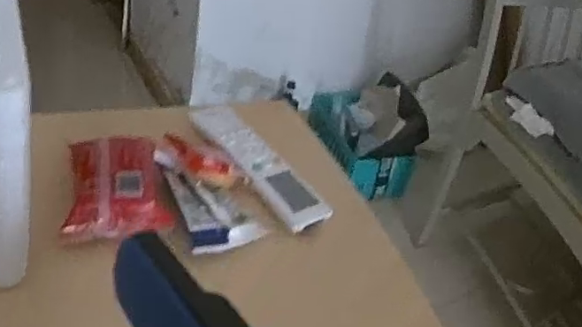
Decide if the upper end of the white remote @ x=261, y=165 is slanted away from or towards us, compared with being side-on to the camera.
away
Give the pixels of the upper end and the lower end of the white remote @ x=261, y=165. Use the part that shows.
x=199, y=102 and x=318, y=230
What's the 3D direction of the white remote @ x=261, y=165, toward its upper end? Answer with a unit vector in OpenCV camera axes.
[-0.62, -0.56, 0.54]
